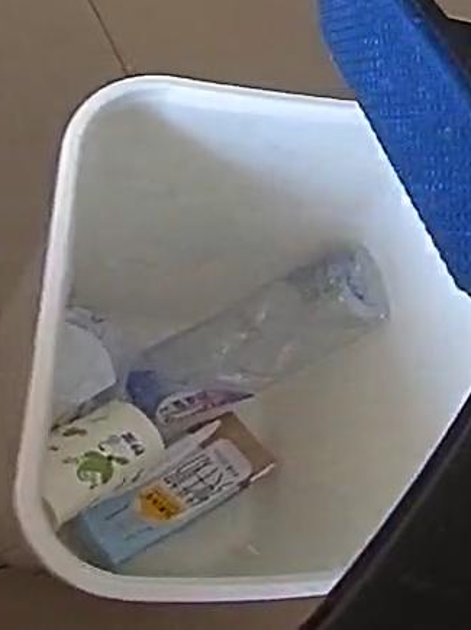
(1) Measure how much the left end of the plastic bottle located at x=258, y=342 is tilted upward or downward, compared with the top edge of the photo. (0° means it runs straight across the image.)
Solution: 30 degrees down.
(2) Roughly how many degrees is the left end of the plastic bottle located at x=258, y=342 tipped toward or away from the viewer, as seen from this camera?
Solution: 24 degrees away.
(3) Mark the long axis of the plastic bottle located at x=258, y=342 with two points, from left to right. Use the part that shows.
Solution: x=133, y=408 and x=377, y=266
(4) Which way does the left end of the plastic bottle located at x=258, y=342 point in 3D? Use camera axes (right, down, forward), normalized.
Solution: x=-0.77, y=0.48, z=0.41
